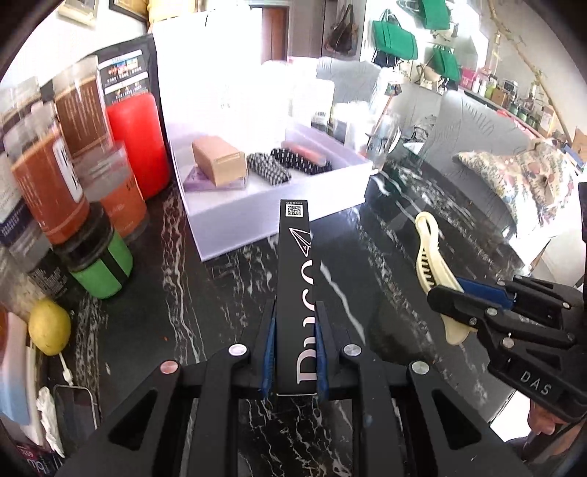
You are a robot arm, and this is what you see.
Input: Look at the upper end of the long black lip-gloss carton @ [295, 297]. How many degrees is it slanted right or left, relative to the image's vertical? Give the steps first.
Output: Ends: upper [294, 199]; lower [295, 395]
Result: 1 deg left
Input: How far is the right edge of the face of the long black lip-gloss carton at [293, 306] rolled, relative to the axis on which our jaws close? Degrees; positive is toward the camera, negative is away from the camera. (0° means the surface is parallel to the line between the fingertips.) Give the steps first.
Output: Normal (right, down, forward): (0.02, -0.61, -0.80)
Line between the fingertips: (1.00, 0.01, 0.02)
Result: 0
